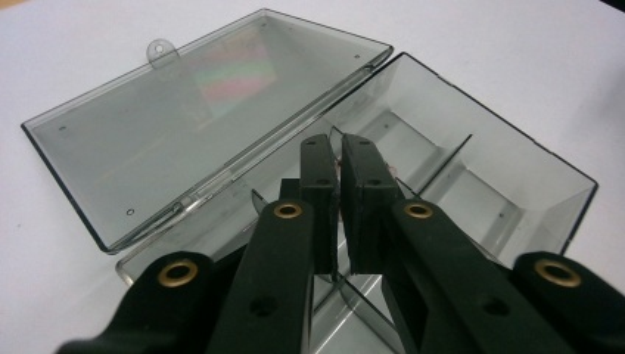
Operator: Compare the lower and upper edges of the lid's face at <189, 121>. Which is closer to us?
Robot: Lower.
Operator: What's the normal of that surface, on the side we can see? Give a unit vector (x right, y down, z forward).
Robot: [0.12, -0.50, -0.86]
